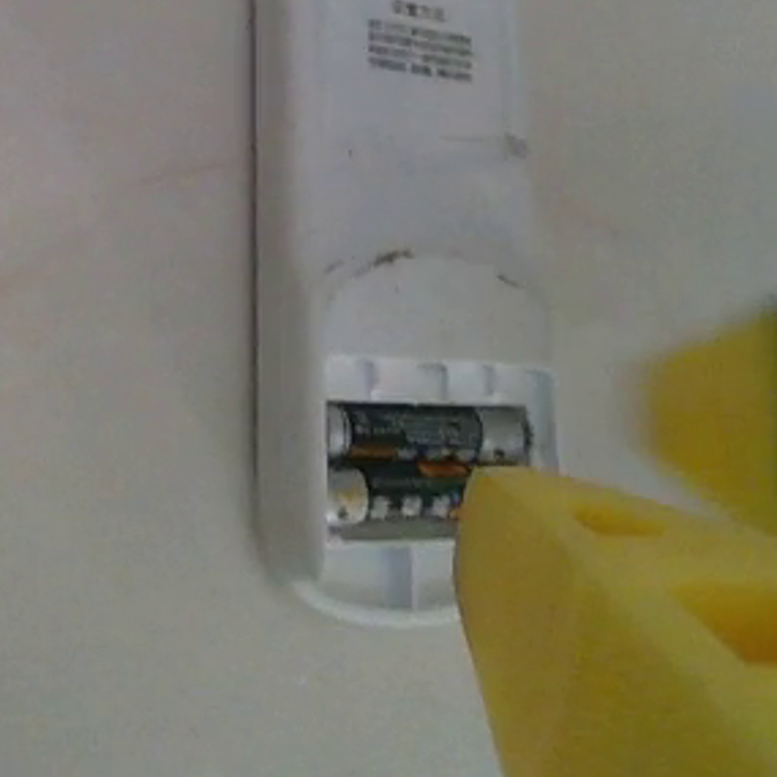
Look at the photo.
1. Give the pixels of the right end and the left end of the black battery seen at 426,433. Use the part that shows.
530,436 and 327,430
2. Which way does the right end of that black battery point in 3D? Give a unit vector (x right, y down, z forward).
x=0.78, y=0.02, z=0.63
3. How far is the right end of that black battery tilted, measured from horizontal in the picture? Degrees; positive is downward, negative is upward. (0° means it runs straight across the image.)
2
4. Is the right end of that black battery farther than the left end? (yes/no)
Yes.
